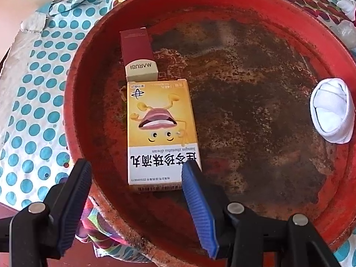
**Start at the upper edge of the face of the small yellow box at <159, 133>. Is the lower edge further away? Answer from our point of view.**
no

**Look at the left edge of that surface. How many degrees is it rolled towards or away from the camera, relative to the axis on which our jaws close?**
5 degrees away from the camera

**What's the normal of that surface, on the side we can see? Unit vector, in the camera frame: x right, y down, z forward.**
[0.10, -0.42, -0.90]

